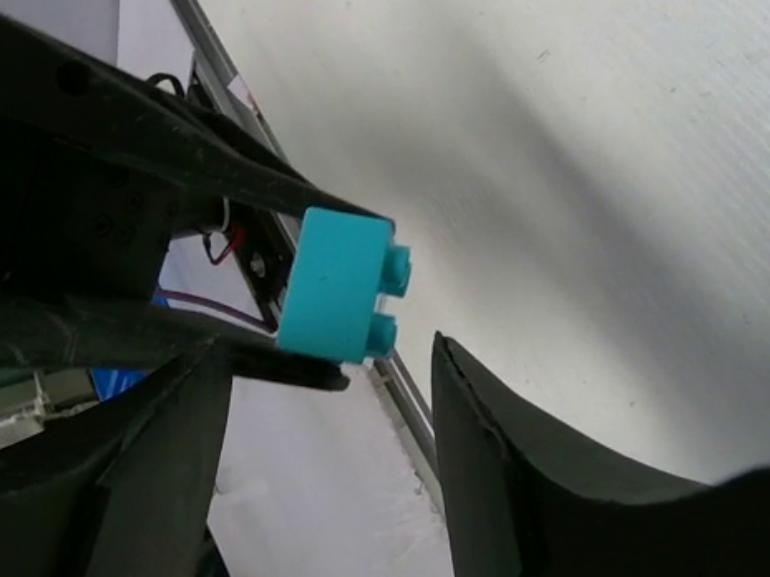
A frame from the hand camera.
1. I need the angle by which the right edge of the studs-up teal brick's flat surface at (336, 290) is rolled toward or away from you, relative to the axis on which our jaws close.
3° toward
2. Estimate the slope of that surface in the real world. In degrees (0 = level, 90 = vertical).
59°
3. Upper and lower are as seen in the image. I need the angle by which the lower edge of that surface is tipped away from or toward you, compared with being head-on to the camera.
7° toward
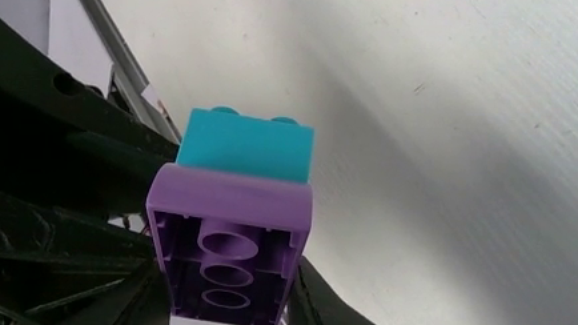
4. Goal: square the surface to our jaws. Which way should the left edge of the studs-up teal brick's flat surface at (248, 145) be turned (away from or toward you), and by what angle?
turn it 4° away from me
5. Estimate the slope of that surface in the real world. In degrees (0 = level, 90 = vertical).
74°
